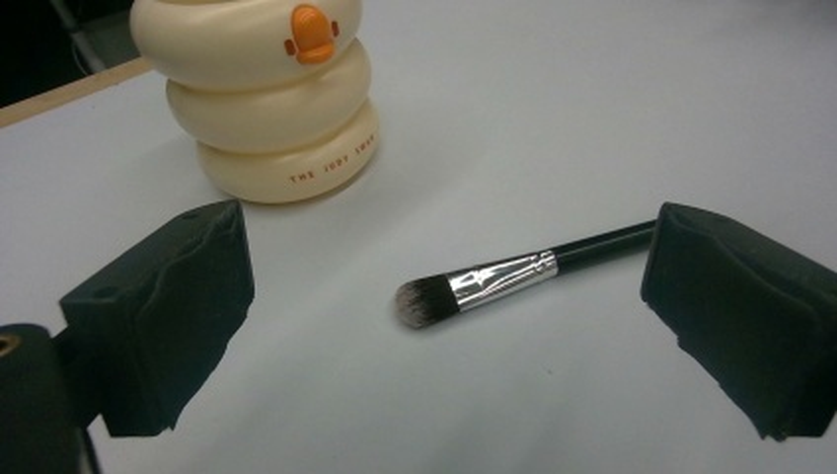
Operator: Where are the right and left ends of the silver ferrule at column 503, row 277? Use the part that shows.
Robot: column 556, row 261 and column 452, row 293
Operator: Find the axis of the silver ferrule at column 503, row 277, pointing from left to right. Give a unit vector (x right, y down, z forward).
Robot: (0.94, -0.25, 0.24)
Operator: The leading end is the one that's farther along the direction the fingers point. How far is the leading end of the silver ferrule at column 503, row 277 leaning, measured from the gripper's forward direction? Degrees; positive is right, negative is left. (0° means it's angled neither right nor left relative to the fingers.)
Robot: 72
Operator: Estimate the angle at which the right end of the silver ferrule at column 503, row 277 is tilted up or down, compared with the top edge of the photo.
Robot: 17° up.
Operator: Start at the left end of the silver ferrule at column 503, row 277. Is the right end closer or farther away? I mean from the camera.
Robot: Farther away.
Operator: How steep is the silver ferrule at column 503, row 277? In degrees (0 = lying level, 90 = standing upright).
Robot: 3°.
